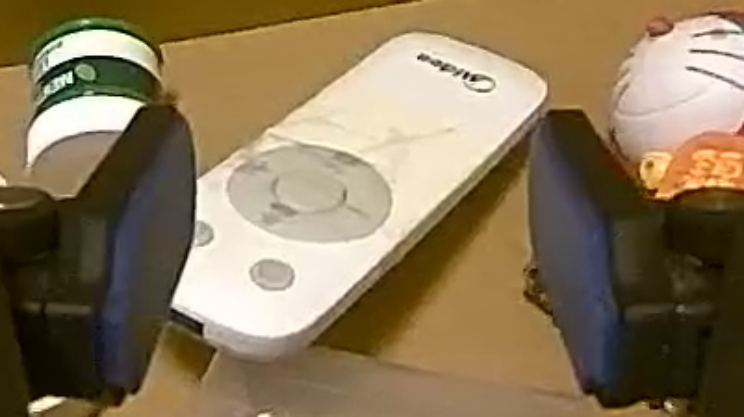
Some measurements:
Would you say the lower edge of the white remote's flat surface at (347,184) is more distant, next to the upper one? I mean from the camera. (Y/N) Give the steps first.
Normal (right, down, forward): (0.17, -0.76, -0.63)
Result: N
